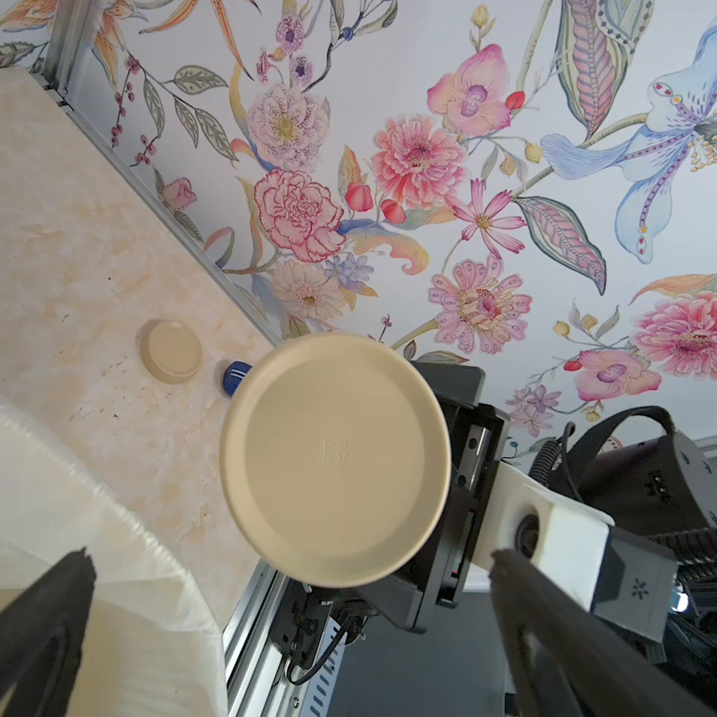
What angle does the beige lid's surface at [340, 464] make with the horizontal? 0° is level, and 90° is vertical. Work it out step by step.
Normal (right, down, forward): [0.09, -0.03, -1.00]
Up: [0.72, -0.40, -0.57]
Result: 50 degrees.
